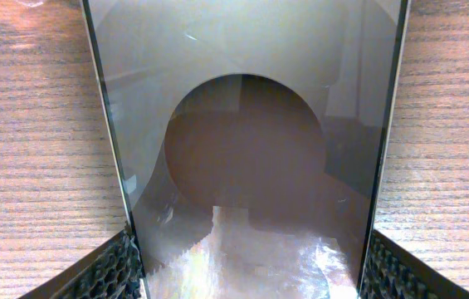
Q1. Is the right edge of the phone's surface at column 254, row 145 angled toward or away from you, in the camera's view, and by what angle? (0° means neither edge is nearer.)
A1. 1° toward me

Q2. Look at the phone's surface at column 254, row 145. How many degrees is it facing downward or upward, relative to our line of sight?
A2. 18° downward

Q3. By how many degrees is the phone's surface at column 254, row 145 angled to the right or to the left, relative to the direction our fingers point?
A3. 0°

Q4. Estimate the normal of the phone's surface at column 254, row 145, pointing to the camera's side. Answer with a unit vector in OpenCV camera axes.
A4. (-0.08, 0.32, -0.94)

